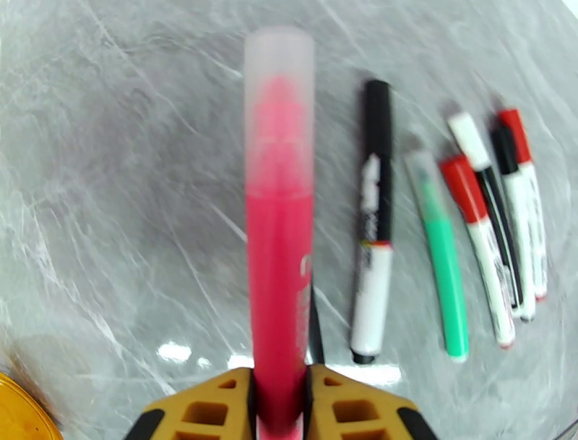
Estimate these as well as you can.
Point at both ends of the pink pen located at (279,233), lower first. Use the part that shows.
(280,438) and (279,27)
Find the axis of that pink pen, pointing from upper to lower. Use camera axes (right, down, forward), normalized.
x=-0.01, y=0.97, z=0.23
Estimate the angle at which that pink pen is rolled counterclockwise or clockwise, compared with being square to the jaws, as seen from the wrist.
0°
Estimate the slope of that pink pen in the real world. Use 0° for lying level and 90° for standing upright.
9°
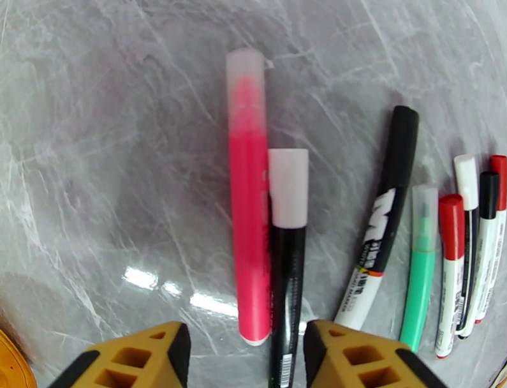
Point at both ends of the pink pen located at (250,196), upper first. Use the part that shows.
(244,48) and (255,345)
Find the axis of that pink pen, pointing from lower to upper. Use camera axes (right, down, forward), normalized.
x=-0.03, y=-0.99, z=-0.11
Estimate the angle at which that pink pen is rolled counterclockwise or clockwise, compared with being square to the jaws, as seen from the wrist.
Counterclockwise by 2°
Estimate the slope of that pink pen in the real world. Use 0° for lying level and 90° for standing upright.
4°
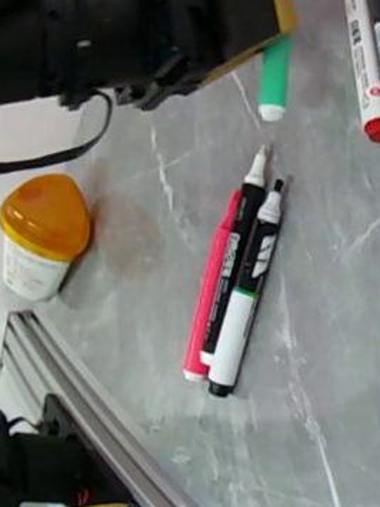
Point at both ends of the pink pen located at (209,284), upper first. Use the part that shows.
(235,189) and (187,379)
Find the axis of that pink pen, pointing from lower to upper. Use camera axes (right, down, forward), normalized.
x=0.26, y=-0.96, z=0.04
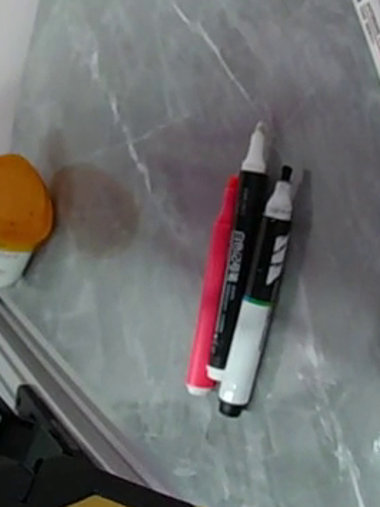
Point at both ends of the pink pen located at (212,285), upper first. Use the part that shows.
(232,175) and (191,394)
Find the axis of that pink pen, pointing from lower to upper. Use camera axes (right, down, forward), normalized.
x=0.17, y=-0.98, z=-0.09
